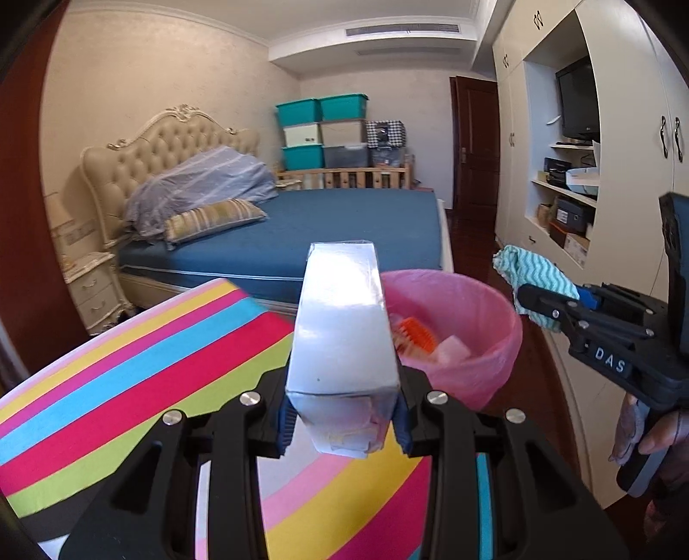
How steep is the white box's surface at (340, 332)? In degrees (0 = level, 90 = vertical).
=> 10°
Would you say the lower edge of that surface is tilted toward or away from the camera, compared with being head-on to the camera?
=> Toward the camera
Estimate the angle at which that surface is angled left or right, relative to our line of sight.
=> Left by 5°
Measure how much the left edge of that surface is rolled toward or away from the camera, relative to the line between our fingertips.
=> Away from the camera by 4°
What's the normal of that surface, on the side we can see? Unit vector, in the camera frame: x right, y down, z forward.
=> x=-0.05, y=-0.77, z=-0.63
